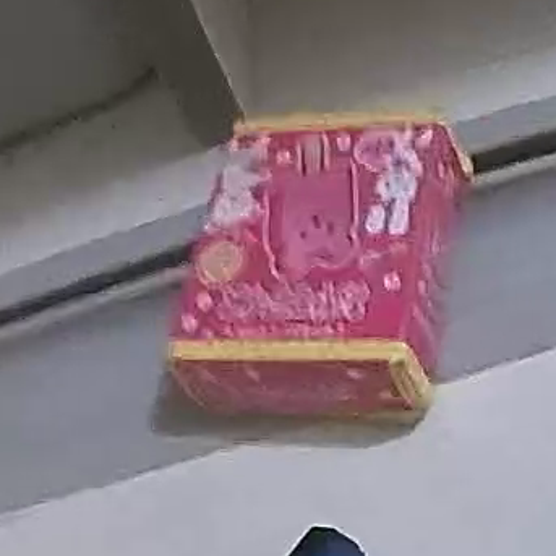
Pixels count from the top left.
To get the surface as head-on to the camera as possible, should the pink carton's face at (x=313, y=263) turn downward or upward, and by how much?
Turn it downward by 35 degrees
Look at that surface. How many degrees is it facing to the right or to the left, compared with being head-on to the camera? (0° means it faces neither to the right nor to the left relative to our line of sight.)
To the left by 22 degrees
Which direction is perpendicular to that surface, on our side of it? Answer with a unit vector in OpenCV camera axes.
[-0.34, -0.53, -0.78]
